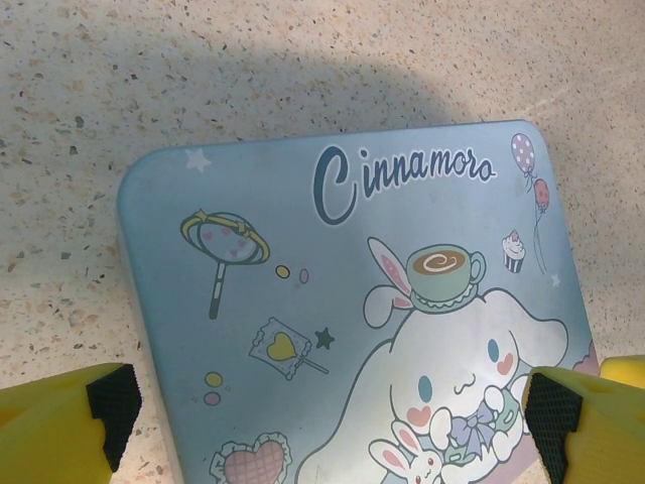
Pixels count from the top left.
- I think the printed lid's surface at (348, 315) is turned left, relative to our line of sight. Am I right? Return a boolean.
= false
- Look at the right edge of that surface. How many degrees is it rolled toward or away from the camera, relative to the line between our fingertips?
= away by 32°
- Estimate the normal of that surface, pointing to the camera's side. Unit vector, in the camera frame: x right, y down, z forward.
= [0.51, -0.11, -0.85]
